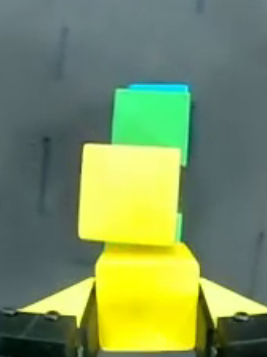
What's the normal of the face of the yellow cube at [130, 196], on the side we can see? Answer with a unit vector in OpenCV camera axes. x=-0.14, y=-0.01, z=-0.99
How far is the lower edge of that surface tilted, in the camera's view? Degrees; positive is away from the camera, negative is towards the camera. 3
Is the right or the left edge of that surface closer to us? Right.
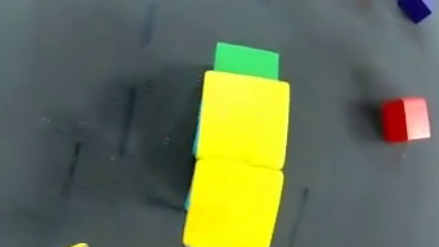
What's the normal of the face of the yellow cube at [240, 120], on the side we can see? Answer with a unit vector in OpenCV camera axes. x=0.08, y=-0.16, z=-0.98
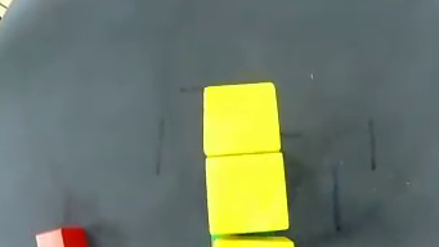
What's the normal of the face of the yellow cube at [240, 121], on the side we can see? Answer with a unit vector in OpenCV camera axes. x=-0.13, y=-0.33, z=-0.94
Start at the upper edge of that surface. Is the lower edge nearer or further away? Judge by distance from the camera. Nearer.
